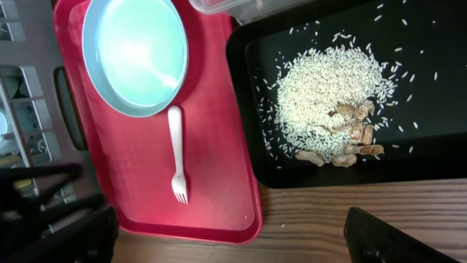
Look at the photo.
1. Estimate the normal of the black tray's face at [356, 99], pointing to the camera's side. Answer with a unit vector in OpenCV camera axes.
[-0.35, 0.22, -0.91]
